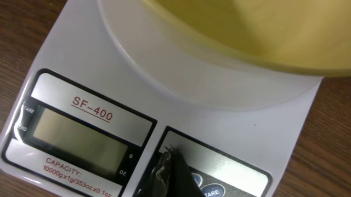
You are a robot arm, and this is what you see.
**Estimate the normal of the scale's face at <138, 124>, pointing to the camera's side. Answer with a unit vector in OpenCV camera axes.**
x=0.04, y=0.03, z=-1.00

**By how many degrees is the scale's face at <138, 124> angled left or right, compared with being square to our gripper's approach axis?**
2° right

